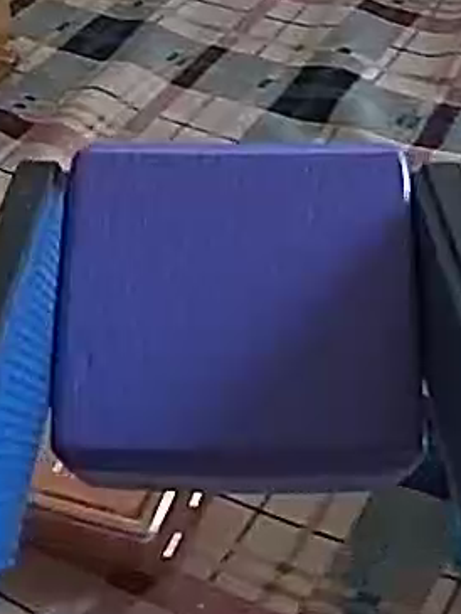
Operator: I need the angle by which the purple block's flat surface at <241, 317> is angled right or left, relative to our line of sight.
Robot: 2 degrees left.
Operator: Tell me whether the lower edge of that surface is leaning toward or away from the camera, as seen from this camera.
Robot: Toward.
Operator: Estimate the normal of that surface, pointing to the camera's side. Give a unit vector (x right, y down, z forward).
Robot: x=-0.05, y=-0.31, z=-0.95
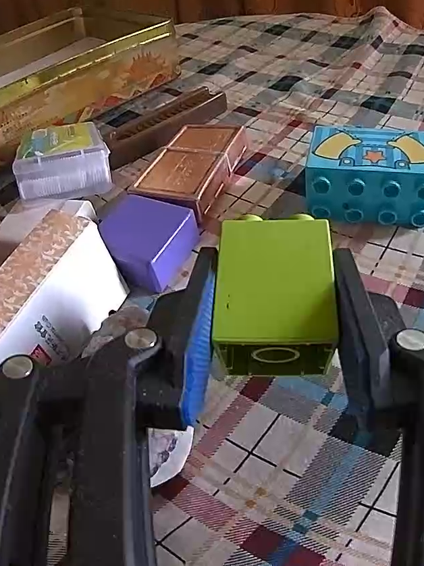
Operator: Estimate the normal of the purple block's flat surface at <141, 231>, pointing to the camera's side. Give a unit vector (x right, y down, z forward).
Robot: x=-0.16, y=-0.62, z=-0.77
